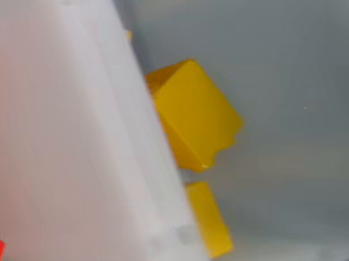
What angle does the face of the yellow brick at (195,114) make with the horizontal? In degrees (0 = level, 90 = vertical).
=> 2°
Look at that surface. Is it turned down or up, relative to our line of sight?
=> up
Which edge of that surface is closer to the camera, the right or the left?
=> the left edge
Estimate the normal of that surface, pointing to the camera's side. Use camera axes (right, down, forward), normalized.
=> x=0.77, y=-0.14, z=-0.62
